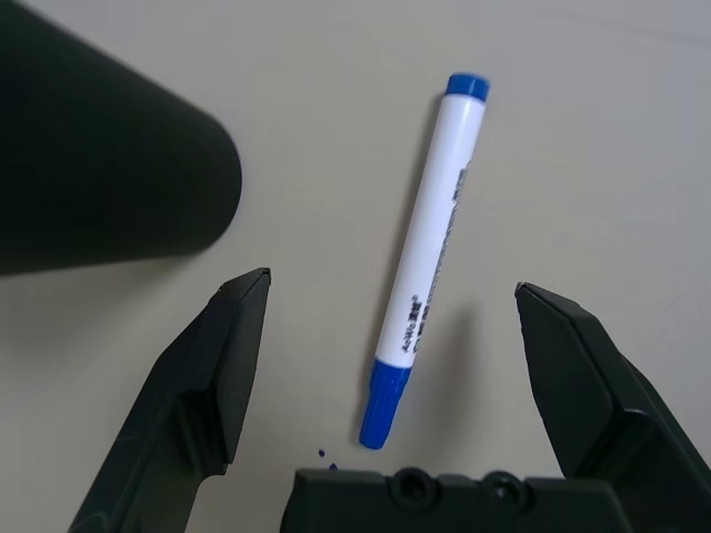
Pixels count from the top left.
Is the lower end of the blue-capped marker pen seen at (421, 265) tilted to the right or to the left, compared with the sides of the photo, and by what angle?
15° to the left
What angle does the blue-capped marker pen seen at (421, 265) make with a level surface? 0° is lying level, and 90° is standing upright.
1°
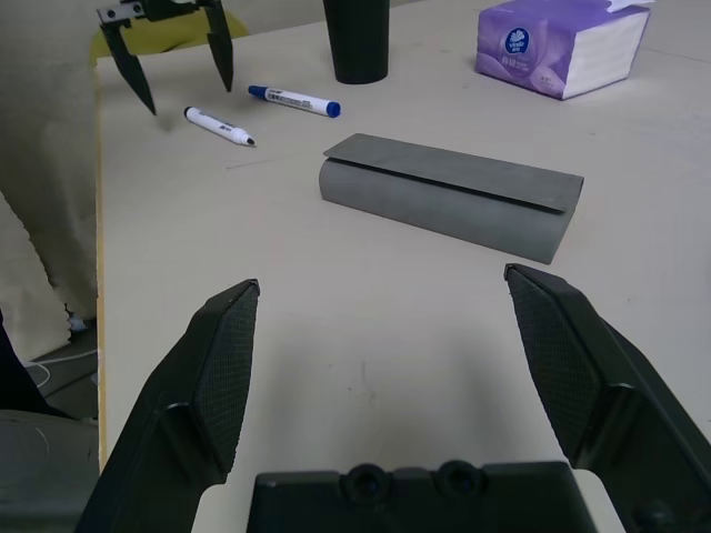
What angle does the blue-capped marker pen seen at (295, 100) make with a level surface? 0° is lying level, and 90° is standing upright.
0°
